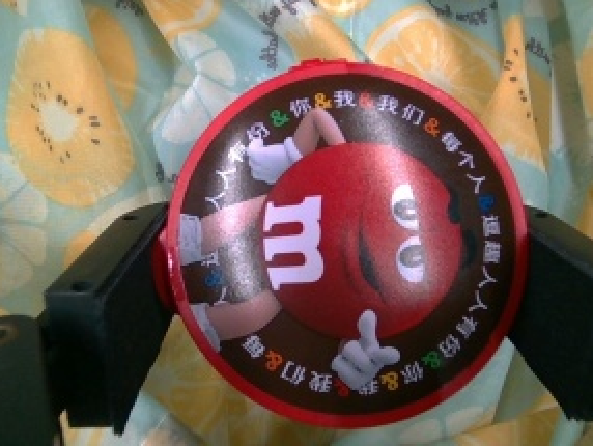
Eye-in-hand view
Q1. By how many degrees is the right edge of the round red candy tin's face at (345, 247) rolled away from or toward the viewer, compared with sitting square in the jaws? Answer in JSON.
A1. {"direction": "none", "degrees": 0}

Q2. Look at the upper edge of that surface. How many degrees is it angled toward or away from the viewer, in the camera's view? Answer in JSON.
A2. {"direction": "toward", "degrees": 6}

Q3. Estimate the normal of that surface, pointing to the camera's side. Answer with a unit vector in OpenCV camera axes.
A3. (0.01, 0.06, -1.00)

